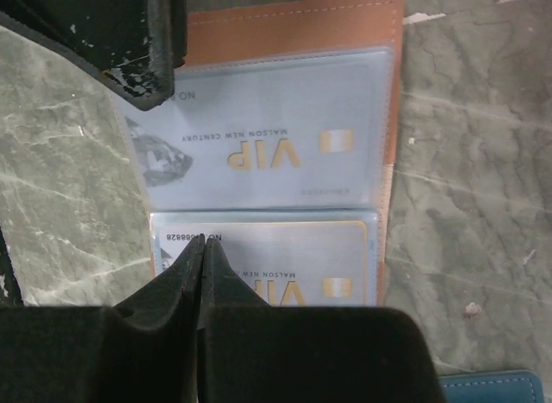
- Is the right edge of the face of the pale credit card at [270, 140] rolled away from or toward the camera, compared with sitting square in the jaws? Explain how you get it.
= Normal (right, down, forward): (-0.03, 0.37, -0.93)
Line between the fingertips: (0.99, 0.00, 0.15)
Result: toward
